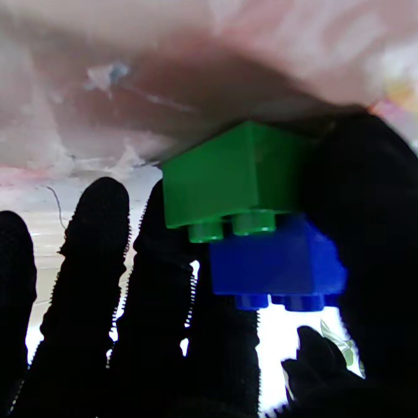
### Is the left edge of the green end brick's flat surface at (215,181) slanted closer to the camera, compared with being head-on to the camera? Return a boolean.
false

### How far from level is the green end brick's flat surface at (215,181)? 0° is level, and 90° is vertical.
85°

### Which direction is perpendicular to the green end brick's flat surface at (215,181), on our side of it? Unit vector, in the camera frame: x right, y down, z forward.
[-0.69, -0.02, -0.72]

